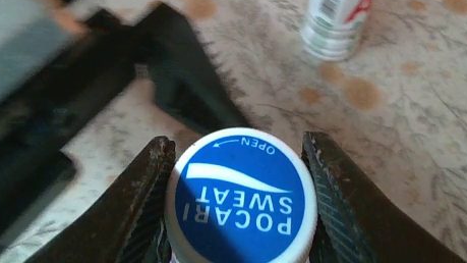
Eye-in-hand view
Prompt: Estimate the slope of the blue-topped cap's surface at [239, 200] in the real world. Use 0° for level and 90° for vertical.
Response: 1 degree

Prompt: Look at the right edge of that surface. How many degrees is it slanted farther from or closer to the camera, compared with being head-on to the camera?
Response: farther by 1 degree

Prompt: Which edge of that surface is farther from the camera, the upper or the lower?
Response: upper

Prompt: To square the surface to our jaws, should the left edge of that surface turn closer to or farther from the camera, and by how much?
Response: turn it farther from the camera by 1 degree

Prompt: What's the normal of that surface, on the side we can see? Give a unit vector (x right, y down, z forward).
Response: x=0.01, y=-0.46, z=-0.89

